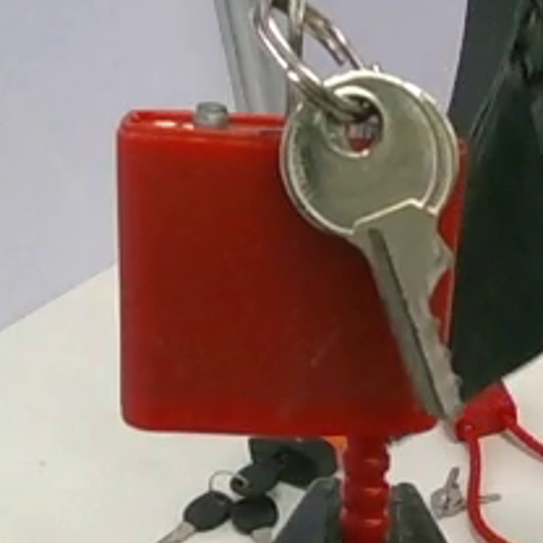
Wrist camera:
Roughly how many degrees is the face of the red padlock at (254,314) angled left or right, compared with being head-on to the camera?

1 degree left

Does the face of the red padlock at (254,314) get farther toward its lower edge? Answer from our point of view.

yep

